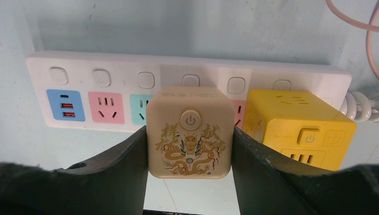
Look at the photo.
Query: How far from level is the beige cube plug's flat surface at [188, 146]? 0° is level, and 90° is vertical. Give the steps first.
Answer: Normal (right, down, forward): (0.04, 0.24, -0.97)
Up: (-0.05, 0.40, -0.91)
Result: 11 degrees
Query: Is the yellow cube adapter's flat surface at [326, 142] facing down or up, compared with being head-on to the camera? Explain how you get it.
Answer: Normal (right, down, forward): (-0.05, 0.39, -0.92)
Result: Down
